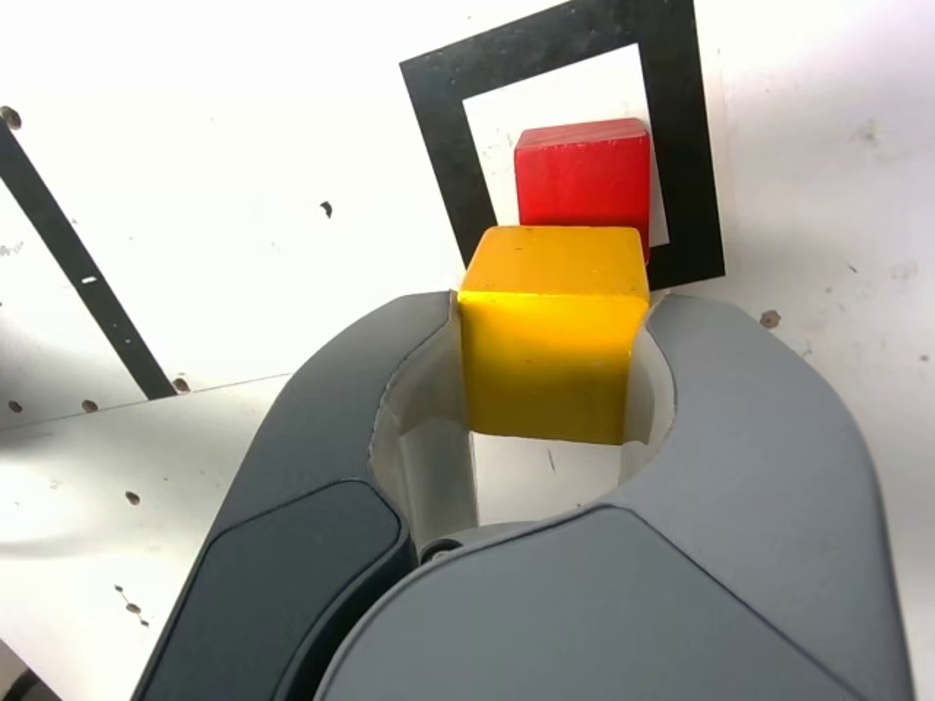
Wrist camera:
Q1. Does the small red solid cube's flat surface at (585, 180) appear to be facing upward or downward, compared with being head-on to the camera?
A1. down

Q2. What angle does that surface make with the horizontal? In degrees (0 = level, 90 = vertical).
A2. 3°

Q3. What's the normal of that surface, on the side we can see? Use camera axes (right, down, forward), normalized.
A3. (-0.19, 0.45, -0.87)

